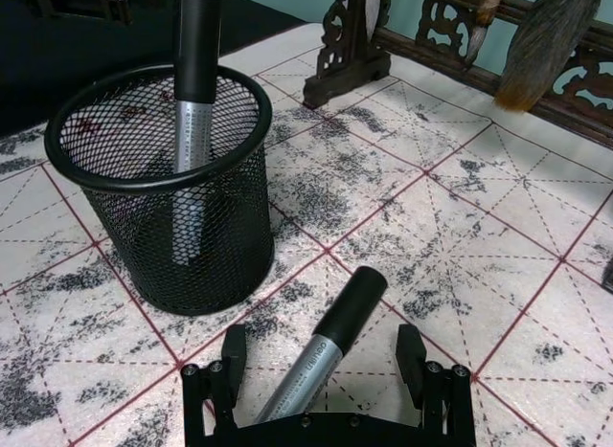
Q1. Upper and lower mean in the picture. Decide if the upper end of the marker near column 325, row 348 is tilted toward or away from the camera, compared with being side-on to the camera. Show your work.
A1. Ends: upper column 376, row 271; lower column 269, row 433
Axis, lower to upper (right, down, forward): [0.56, -0.65, 0.51]
Result: away from the camera

